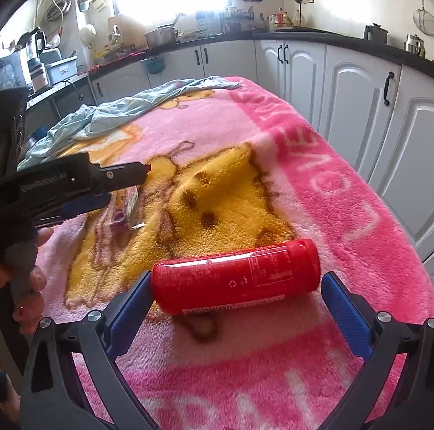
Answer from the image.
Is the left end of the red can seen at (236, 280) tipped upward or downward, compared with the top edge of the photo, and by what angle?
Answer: Down by 10 deg
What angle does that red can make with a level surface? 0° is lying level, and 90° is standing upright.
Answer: 1 deg
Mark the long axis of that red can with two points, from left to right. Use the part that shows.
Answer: (152, 291) and (319, 260)
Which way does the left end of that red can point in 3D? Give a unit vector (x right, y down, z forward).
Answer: (-0.98, 0.17, 0.03)
